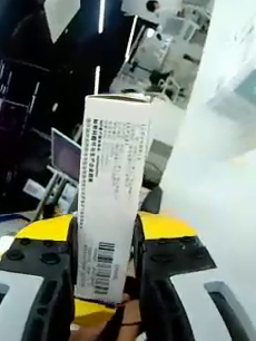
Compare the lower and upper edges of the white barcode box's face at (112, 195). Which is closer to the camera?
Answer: the upper edge
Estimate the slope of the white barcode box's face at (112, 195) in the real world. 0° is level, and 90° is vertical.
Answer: 88°
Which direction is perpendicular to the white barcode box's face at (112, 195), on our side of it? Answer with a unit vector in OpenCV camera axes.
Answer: x=0.01, y=0.28, z=-0.96
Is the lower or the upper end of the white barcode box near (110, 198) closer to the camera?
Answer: the upper end
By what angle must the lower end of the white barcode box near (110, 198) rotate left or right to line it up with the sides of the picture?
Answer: turn it right by 5°
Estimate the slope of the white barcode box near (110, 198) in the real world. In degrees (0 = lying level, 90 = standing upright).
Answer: 20°
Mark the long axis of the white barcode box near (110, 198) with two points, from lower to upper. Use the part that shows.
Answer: (99, 301) and (119, 93)
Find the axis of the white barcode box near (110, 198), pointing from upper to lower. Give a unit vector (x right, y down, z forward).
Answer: x=-0.09, y=0.96, z=0.27
